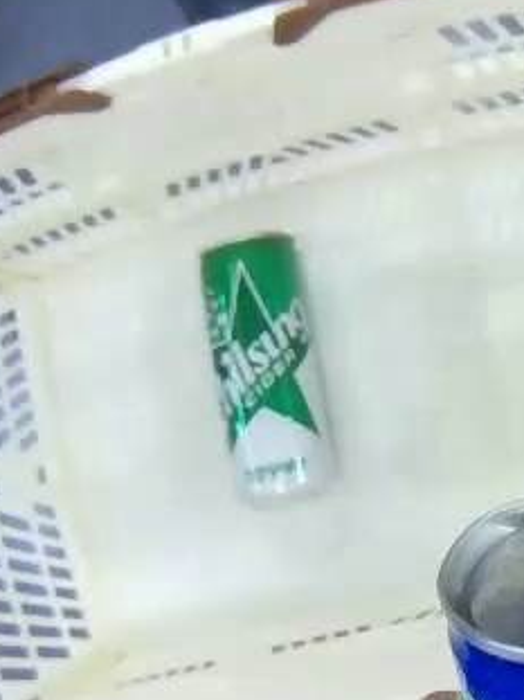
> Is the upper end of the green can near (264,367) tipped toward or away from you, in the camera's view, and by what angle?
away by 5°
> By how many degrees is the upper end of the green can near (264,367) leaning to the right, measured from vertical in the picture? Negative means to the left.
-8
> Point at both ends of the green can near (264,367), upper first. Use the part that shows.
(248,237) and (285,496)
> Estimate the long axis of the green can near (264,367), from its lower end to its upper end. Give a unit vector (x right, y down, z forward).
x=-0.15, y=-0.98, z=0.11
